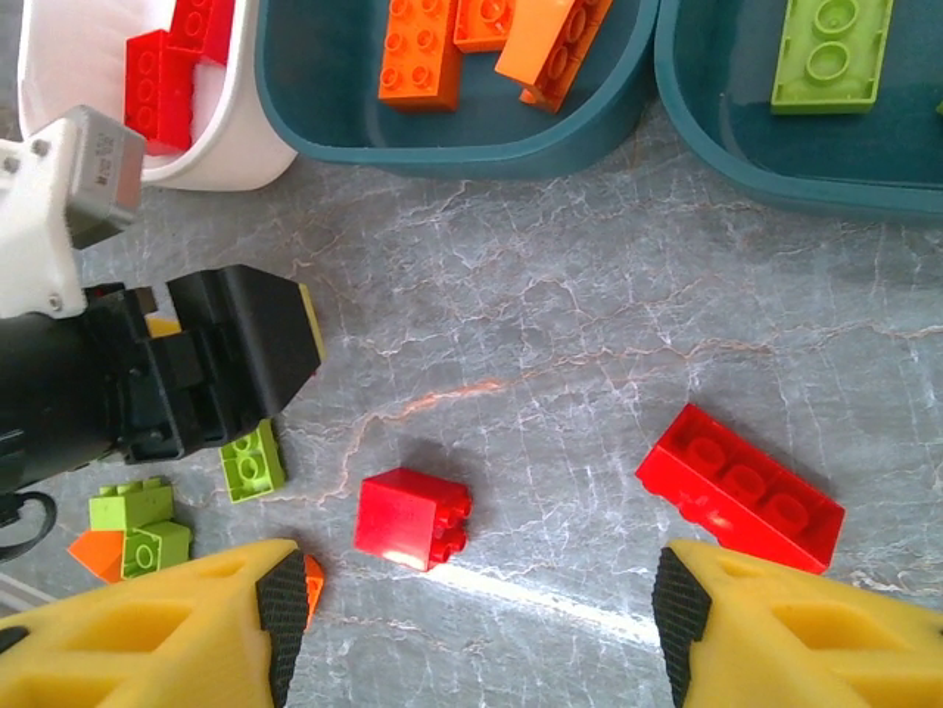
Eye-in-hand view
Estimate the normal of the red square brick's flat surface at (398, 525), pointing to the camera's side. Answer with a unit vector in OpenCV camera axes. x=-0.41, y=0.00, z=-0.91
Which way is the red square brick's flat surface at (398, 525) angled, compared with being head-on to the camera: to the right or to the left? Left.
